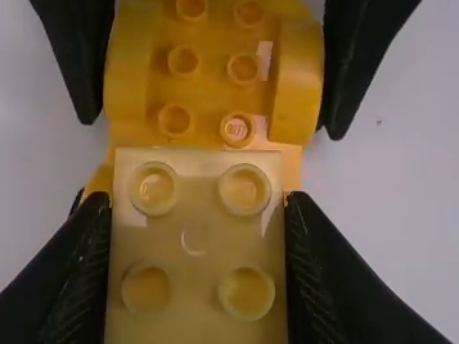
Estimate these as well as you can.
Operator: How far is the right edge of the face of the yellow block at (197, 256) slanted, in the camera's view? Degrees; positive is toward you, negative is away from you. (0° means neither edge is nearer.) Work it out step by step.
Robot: Normal (right, down, forward): [0.08, -0.11, -0.99]
Result: -1
